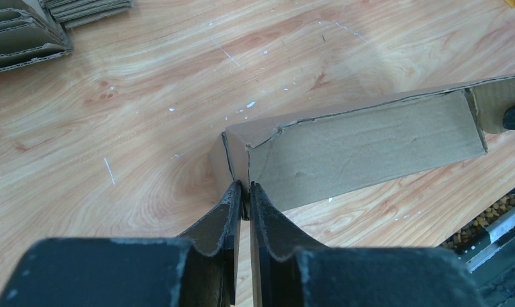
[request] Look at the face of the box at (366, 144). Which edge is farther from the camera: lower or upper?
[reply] the upper edge
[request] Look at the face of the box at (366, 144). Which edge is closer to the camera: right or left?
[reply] the left edge
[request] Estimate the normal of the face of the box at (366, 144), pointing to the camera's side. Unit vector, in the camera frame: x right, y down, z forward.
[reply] x=0.22, y=-0.09, z=-0.97
